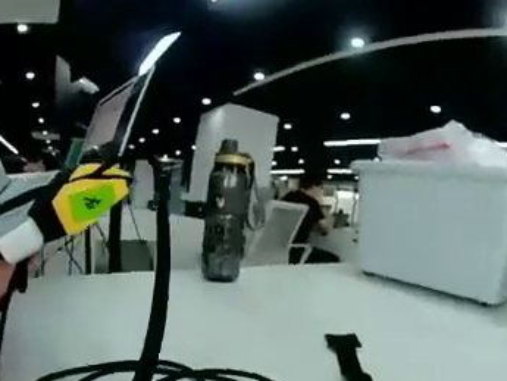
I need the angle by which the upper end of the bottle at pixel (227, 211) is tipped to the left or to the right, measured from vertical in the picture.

7° right

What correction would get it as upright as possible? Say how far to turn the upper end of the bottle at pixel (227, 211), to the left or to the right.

0°

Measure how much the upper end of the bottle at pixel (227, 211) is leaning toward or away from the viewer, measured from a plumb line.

4° away

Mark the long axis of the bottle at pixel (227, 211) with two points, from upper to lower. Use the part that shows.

(237, 141) and (221, 281)

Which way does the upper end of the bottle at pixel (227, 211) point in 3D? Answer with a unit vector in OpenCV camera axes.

(0.11, -0.98, 0.13)

